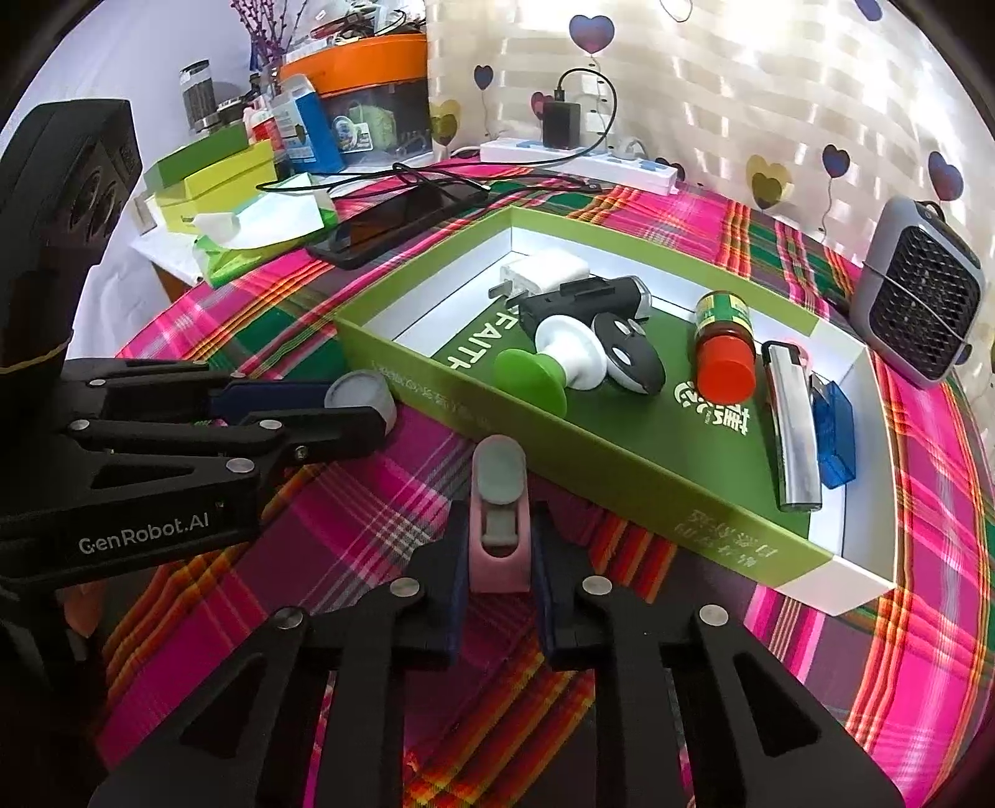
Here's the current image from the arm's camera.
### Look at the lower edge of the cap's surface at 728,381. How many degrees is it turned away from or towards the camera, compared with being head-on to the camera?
41 degrees away

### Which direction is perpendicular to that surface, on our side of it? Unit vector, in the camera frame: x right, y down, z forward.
(-0.39, 0.70, -0.59)

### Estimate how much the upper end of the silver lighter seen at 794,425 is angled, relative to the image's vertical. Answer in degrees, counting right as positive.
-7

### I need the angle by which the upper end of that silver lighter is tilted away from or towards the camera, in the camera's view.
20 degrees away

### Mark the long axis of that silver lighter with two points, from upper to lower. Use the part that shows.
778,339 and 800,512

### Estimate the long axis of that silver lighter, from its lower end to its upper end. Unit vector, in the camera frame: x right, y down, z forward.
(0.15, -0.91, 0.38)

